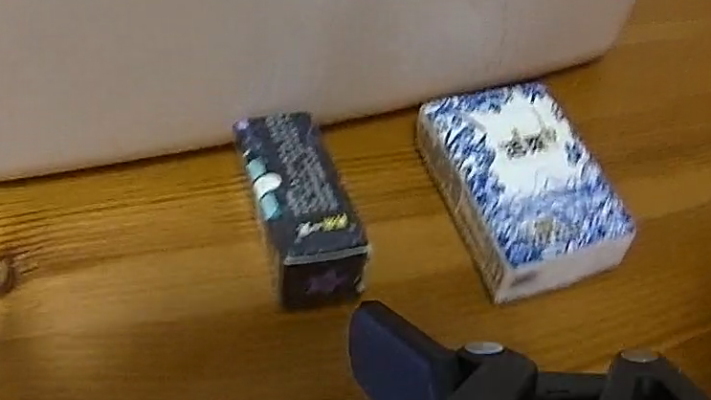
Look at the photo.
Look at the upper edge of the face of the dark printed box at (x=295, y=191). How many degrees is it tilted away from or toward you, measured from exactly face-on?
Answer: away by 41°
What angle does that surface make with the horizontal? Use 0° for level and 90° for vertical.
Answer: 1°
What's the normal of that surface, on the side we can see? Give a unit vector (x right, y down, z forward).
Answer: [0.12, -0.64, -0.76]
